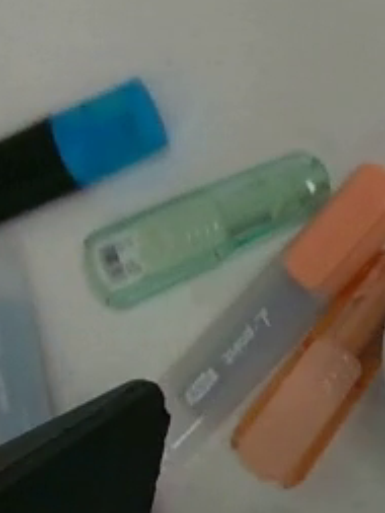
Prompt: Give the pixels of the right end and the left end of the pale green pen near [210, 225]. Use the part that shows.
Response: [325, 170] and [89, 283]

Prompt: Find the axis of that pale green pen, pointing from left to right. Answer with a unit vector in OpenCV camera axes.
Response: (0.87, -0.44, -0.23)

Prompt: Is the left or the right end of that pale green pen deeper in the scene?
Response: left

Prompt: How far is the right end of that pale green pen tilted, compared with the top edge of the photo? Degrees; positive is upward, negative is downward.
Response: 26

